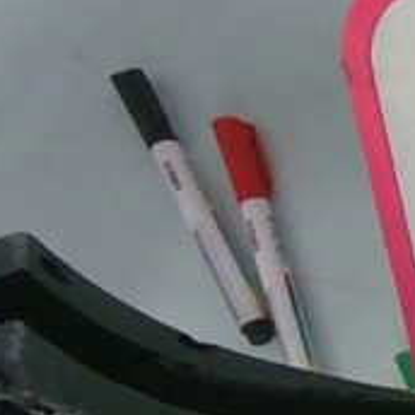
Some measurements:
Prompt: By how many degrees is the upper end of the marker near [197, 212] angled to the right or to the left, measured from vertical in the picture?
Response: 26 degrees to the left

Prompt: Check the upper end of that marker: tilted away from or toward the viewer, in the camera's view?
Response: away from the viewer

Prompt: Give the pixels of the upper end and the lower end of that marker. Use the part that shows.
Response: [126, 71] and [262, 343]

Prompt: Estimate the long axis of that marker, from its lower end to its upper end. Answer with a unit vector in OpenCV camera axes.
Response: x=-0.30, y=-0.77, z=0.57

